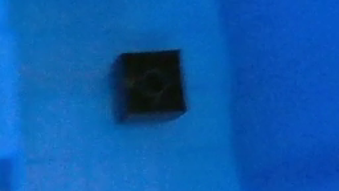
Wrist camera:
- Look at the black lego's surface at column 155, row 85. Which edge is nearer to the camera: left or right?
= left
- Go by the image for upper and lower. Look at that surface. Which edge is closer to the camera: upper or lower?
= lower
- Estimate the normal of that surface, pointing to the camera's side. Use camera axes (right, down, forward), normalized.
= [0.23, -0.29, -0.93]
